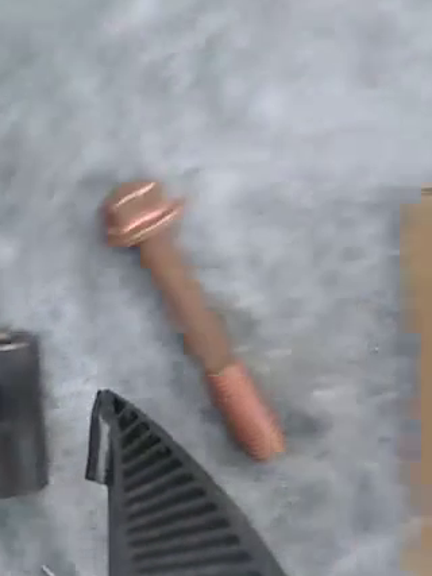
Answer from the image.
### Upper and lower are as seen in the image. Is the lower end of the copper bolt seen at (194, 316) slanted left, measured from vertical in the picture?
no

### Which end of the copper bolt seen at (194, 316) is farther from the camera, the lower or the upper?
lower

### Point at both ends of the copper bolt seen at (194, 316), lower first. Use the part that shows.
(269, 459) and (125, 182)

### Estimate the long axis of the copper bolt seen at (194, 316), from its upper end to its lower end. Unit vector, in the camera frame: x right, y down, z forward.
[0.42, 0.86, 0.29]

